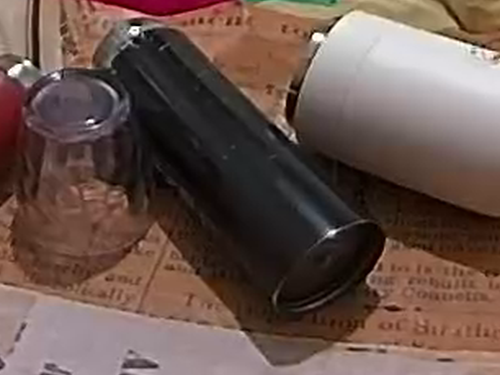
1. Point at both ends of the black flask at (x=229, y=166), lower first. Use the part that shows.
(x=341, y=299) and (x=119, y=28)
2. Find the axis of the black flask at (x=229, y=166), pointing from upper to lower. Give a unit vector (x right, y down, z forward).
(0.52, 0.65, -0.55)
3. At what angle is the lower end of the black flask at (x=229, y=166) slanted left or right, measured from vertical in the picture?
39° right
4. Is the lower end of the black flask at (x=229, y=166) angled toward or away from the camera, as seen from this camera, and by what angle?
36° toward the camera
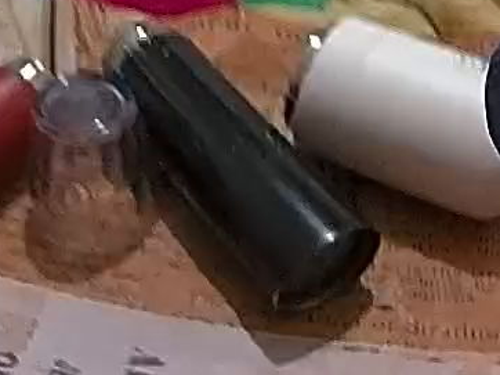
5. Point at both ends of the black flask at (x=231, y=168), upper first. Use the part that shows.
(x=126, y=29) and (x=338, y=303)
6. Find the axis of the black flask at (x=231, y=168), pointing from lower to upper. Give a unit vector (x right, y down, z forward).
(-0.52, -0.68, 0.52)
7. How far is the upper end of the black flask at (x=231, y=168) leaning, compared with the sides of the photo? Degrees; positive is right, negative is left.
-38
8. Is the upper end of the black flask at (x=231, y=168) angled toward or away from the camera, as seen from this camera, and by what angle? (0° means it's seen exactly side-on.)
35° away from the camera
